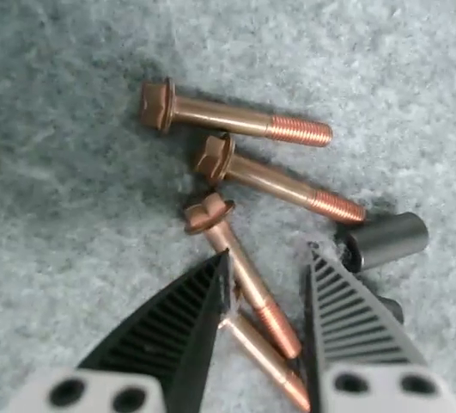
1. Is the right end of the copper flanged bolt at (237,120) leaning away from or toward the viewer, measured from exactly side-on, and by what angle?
23° away from the viewer
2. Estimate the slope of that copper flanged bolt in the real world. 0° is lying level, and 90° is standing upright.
5°
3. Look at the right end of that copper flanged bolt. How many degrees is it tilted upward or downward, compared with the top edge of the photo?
10° downward
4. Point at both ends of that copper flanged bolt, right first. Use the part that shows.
(331,137) and (140,102)
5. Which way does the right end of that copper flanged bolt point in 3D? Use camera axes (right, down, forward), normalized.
(0.93, 0.07, 0.36)
